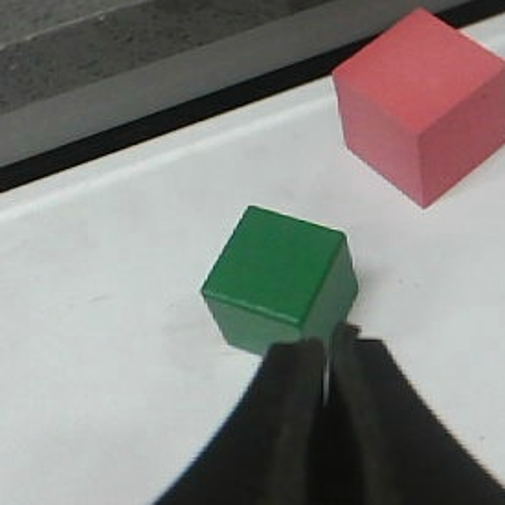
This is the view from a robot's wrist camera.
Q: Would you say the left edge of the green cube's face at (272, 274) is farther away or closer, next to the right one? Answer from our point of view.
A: farther away
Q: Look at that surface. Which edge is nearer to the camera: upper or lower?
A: the lower edge
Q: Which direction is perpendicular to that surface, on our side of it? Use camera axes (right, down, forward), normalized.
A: [-0.23, -0.50, -0.83]
